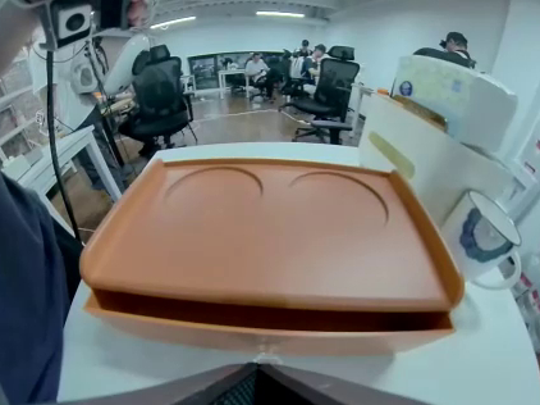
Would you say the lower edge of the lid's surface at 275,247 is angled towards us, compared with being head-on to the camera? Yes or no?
Yes
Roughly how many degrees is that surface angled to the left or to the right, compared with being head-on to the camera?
4 degrees to the right
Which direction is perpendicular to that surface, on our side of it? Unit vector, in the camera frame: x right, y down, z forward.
[0.03, -0.78, -0.63]
